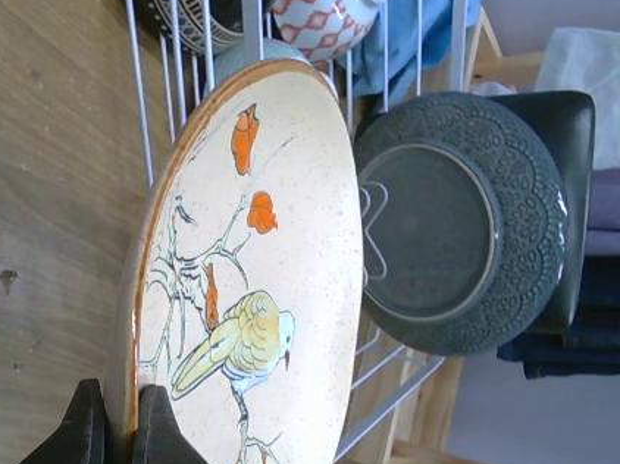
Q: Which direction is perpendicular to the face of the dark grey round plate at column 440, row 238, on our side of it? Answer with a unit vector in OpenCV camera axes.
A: [-0.70, 0.14, -0.71]
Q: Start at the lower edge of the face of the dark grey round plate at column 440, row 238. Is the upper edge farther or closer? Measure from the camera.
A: closer
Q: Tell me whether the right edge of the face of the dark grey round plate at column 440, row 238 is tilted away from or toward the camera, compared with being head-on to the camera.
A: toward
